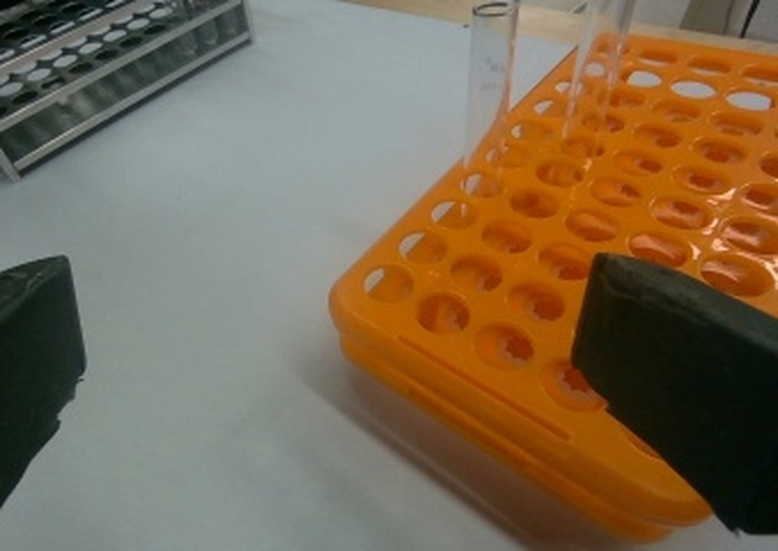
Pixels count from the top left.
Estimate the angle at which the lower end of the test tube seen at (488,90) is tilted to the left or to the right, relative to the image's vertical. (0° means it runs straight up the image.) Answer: left by 5 deg
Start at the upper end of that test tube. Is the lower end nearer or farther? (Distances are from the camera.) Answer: farther
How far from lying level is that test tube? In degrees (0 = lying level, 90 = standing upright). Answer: 86 deg
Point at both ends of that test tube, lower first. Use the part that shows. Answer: (481,171) and (496,2)
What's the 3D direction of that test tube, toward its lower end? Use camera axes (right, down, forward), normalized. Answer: x=0.05, y=0.69, z=0.73
